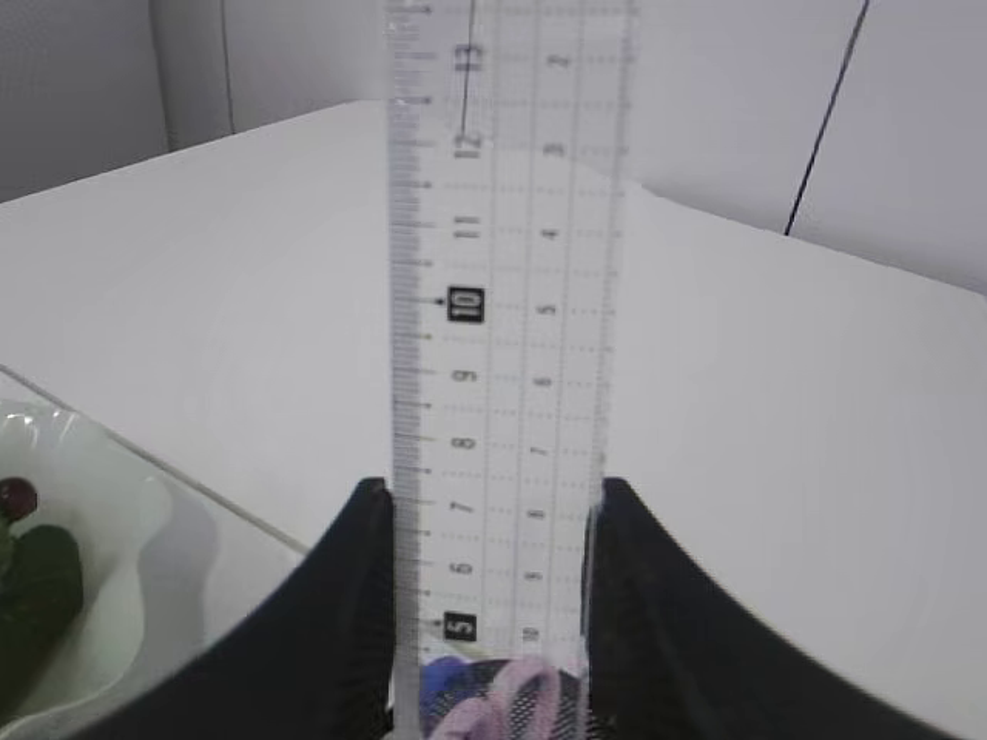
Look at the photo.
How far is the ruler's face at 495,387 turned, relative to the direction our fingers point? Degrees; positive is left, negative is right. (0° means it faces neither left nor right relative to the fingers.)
6
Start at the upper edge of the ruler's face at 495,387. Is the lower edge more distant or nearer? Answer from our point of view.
more distant
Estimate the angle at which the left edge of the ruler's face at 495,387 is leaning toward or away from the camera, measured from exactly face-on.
4° away
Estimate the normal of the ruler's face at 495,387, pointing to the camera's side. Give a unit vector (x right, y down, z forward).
[-0.07, 0.30, -0.95]
